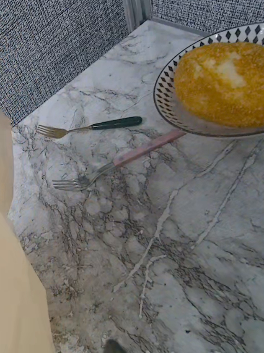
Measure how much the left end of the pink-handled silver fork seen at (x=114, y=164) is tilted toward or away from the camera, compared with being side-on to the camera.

5 deg toward the camera.

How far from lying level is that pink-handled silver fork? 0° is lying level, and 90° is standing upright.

2 deg.

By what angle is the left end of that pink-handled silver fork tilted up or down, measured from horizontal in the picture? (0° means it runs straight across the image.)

28 deg down.

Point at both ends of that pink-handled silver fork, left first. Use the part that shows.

(x=56, y=195) and (x=183, y=128)

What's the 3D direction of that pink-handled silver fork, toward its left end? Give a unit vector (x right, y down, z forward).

x=-0.89, y=0.44, z=-0.12

